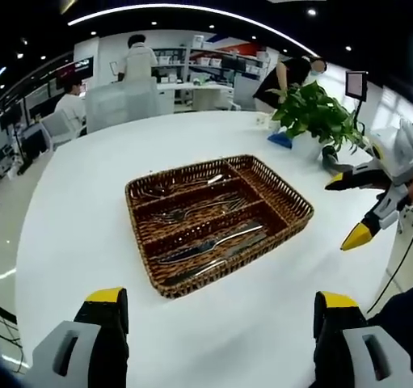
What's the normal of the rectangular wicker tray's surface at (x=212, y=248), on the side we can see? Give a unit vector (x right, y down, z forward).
x=0.07, y=-0.74, z=-0.67

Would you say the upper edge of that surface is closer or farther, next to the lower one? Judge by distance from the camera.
farther

